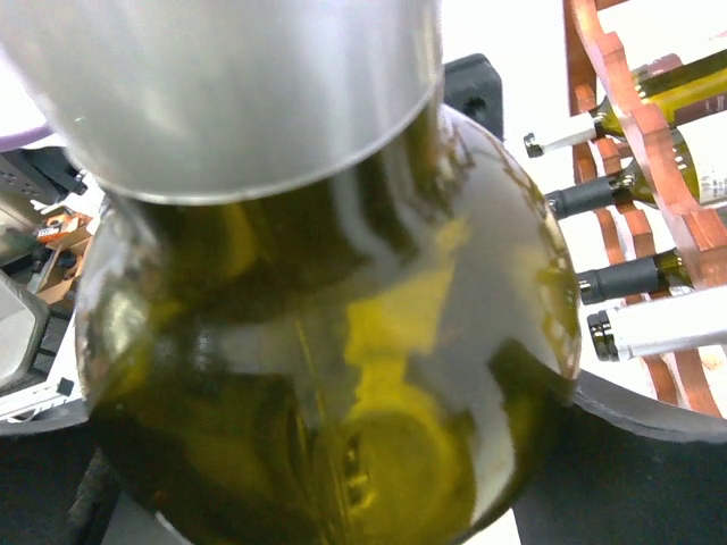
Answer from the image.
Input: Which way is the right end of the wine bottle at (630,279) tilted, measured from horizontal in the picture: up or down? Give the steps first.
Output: Ends: right (686,267); left (579,289)
Result: Up
